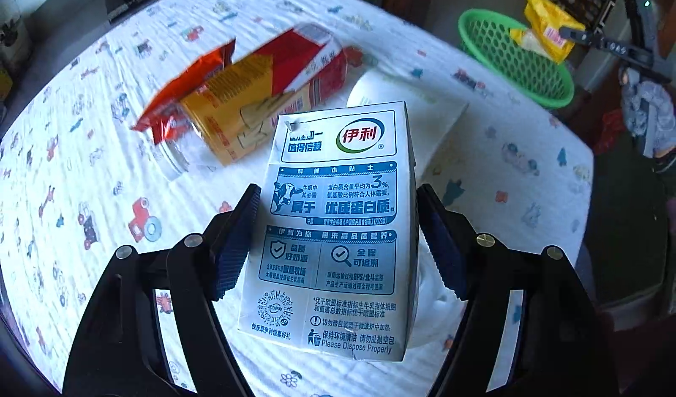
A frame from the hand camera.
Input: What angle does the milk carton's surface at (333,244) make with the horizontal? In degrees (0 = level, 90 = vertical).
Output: 18 deg
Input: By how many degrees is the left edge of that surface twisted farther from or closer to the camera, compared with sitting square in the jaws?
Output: 15 deg farther
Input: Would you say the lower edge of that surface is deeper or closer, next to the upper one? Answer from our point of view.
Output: closer
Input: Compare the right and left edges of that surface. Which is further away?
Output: left
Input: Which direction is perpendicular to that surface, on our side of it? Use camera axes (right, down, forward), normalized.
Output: x=-0.25, y=-0.40, z=-0.88
